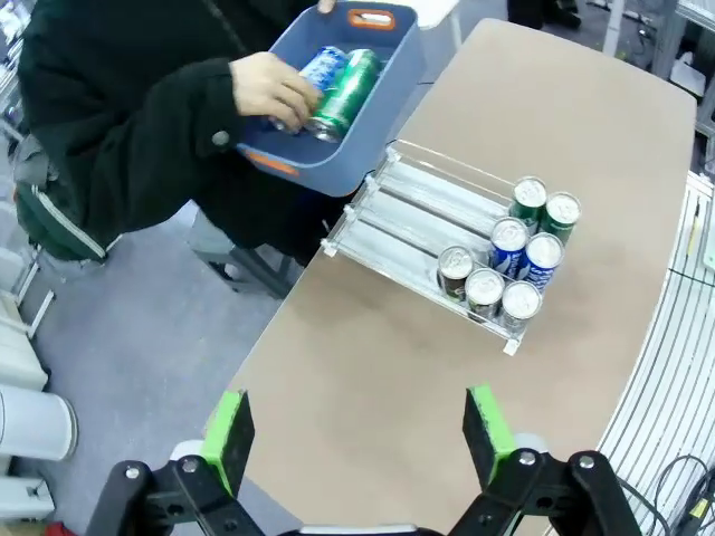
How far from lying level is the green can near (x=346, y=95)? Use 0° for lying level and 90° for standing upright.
3°.
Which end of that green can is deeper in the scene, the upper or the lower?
Upper.
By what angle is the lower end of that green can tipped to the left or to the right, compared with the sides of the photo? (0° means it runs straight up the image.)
Left by 31°.
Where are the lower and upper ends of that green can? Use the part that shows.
(x=321, y=140) and (x=373, y=51)
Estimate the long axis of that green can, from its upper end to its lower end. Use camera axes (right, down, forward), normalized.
x=-0.42, y=0.89, z=-0.16
